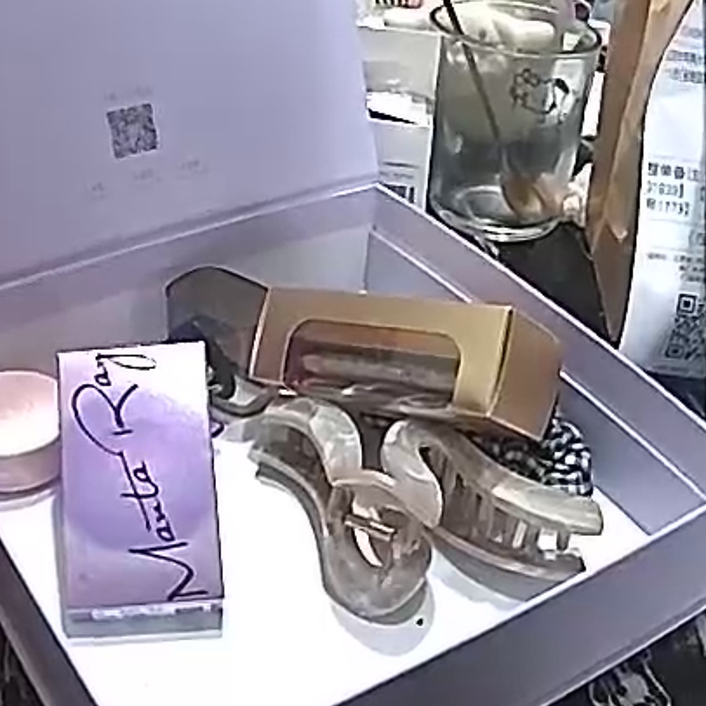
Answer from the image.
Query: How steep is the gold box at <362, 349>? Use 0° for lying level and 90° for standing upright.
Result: 15°
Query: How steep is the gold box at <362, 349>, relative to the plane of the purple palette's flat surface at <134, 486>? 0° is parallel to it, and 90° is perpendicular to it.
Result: 34°
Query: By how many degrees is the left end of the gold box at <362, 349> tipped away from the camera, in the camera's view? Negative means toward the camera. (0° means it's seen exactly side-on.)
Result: 36
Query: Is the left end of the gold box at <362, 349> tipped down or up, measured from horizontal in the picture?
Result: up
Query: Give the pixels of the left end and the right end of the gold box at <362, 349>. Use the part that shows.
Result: <162, 310> and <560, 391>
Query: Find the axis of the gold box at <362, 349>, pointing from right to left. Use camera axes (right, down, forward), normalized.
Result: (-0.80, -0.16, 0.58)
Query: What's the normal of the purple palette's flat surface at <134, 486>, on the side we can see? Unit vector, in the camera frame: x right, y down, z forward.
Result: (0.14, -0.42, -0.90)
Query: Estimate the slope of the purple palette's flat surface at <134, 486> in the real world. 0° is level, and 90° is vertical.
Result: 29°
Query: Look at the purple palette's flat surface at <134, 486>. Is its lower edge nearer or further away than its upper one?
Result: nearer
